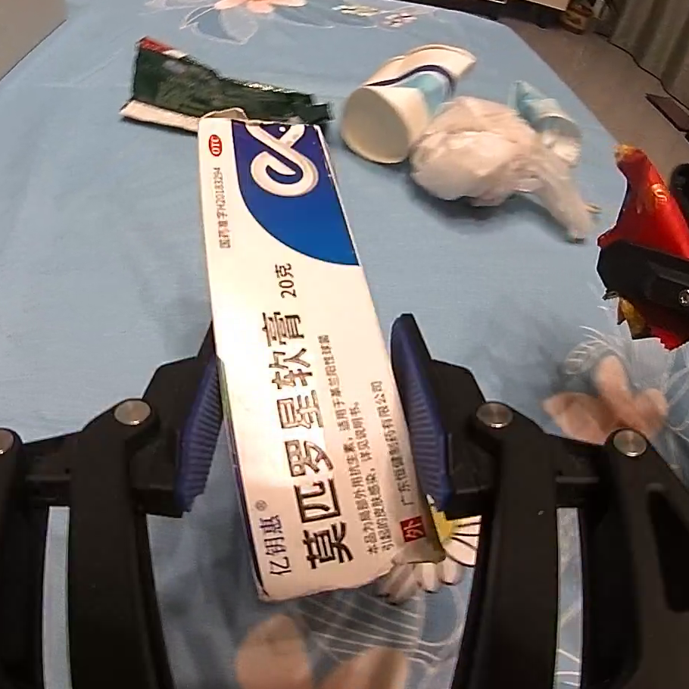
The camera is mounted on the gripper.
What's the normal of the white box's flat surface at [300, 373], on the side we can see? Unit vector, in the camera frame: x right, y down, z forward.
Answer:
(0.25, -0.39, -0.89)
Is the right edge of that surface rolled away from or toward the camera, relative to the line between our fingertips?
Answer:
Away
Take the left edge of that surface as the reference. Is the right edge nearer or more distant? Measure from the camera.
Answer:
More distant
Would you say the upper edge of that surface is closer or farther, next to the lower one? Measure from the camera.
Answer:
Farther
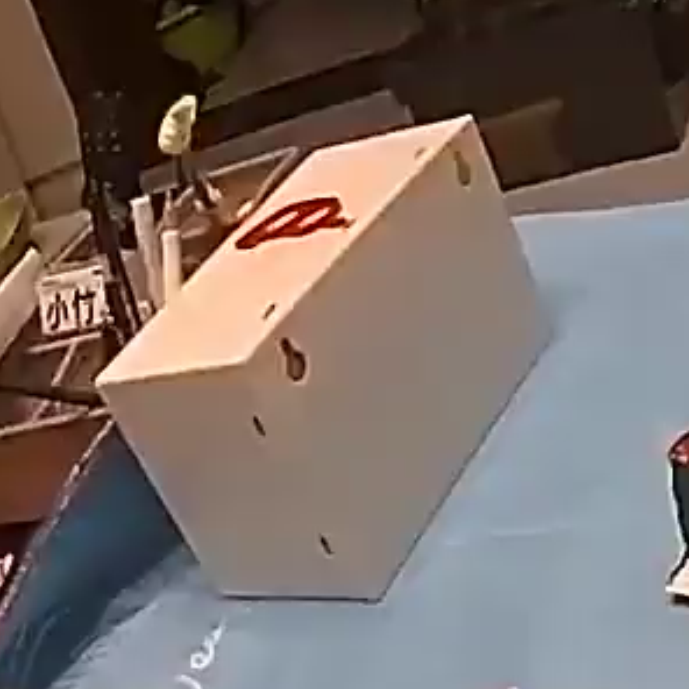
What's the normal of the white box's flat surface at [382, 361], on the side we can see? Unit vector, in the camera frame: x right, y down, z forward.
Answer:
(0.74, -0.07, -0.67)
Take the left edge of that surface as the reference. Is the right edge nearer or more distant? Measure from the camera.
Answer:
More distant
